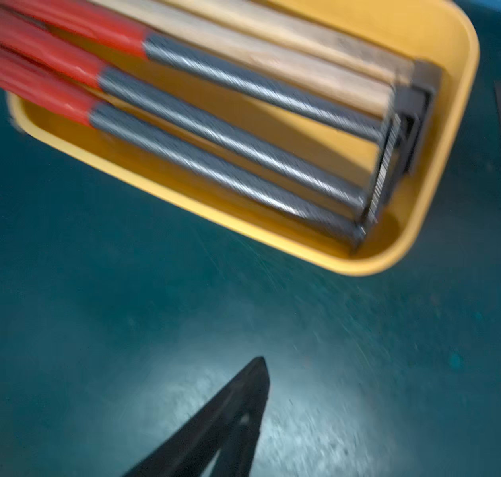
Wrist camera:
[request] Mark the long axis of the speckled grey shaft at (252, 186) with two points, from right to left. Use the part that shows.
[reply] (359, 235) and (90, 111)
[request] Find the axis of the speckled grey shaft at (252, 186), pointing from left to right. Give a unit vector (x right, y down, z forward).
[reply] x=0.88, y=0.40, z=-0.26
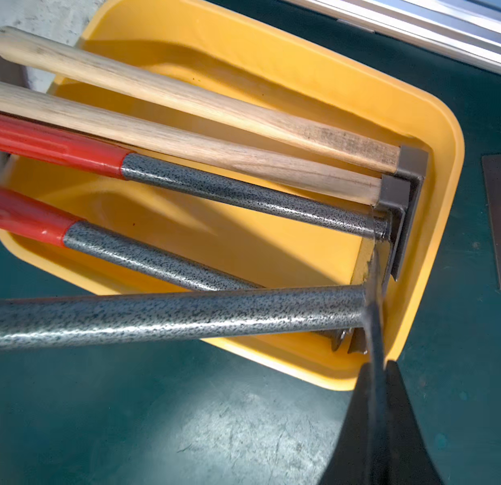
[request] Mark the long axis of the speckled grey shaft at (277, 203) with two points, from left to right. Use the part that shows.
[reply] (122, 163) and (390, 232)
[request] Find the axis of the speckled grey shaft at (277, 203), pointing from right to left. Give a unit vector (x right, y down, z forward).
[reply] x=-0.96, y=-0.22, z=0.17
